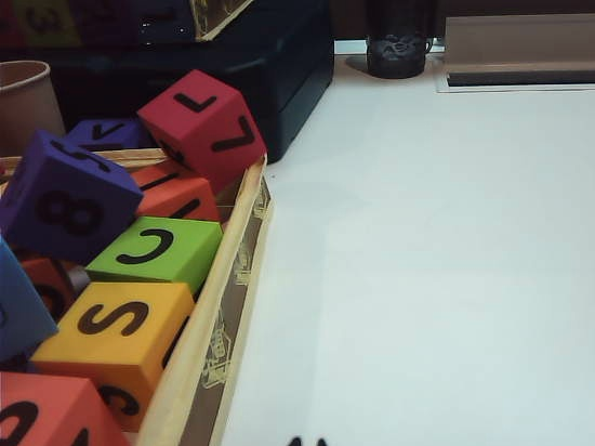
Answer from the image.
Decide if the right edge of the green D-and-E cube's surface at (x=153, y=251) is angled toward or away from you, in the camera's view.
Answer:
Toward me.
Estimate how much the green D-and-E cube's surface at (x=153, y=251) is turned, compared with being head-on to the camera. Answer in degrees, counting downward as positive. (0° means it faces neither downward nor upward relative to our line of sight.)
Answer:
-56
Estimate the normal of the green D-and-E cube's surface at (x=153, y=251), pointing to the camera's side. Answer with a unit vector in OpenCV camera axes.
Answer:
[-0.14, -0.83, -0.54]
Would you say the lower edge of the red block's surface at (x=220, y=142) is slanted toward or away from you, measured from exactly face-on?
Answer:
Away from me.
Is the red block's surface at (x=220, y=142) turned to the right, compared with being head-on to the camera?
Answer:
Yes.
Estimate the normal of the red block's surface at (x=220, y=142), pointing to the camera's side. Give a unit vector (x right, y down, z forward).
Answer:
[0.65, 0.38, -0.66]
